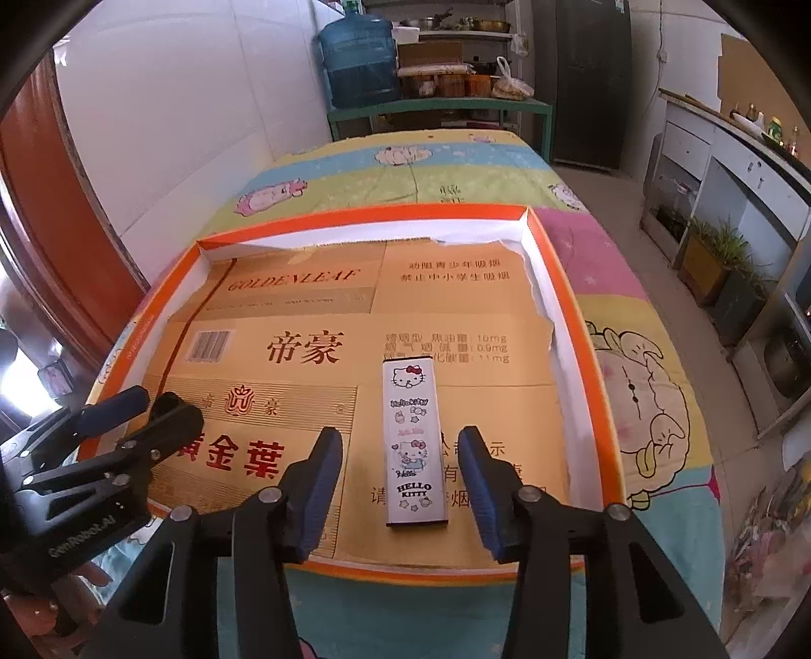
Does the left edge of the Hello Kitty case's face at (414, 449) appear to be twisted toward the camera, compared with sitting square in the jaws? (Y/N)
N

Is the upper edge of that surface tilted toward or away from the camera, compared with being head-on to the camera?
away

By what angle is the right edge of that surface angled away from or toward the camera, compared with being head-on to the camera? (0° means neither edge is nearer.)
7° toward

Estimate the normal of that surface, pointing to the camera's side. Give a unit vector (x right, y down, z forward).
x=-0.14, y=-0.63, z=-0.77

